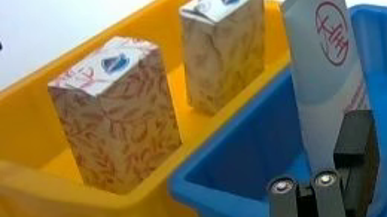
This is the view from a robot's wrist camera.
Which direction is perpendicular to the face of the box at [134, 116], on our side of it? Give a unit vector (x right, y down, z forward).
[0.74, 0.27, -0.61]
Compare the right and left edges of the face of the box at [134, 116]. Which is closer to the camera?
Left
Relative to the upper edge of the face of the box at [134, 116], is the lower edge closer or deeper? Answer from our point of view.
Deeper
